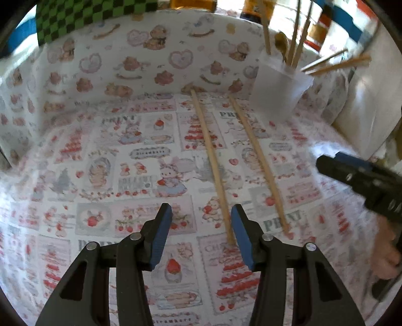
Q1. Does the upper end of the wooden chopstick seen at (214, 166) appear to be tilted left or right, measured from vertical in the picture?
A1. Left

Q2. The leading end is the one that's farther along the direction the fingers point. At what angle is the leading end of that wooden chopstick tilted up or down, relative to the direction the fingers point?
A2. Up by 41 deg

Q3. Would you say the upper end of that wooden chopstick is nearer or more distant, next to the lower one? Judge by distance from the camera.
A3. More distant

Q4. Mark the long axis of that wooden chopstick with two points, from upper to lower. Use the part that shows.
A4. (193, 88) and (233, 245)

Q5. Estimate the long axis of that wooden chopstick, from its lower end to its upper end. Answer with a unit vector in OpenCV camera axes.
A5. (-0.16, -0.81, 0.56)

